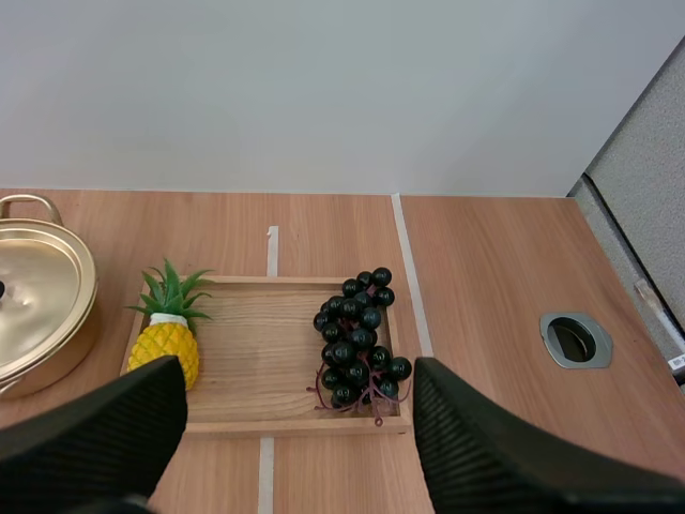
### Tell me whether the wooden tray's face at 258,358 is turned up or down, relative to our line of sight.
Up.

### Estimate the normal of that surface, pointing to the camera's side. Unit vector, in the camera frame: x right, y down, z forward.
[0.09, -0.58, -0.81]

